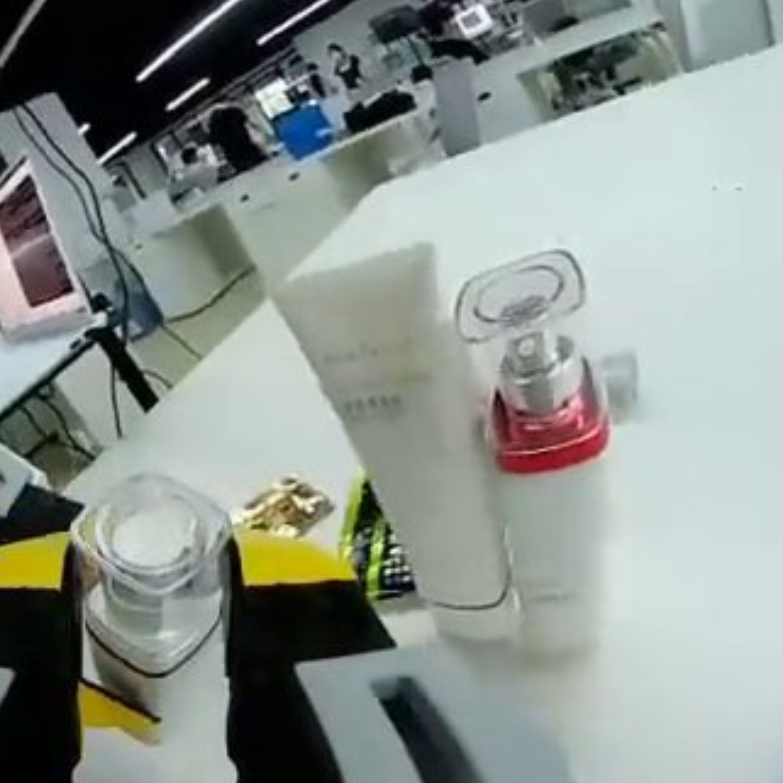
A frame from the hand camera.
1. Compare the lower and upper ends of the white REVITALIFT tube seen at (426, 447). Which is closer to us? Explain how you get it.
Ends: upper (349, 252); lower (479, 647)
Axis, lower to upper (right, down, forward): x=-0.34, y=-0.82, z=-0.45
Result: Upper.
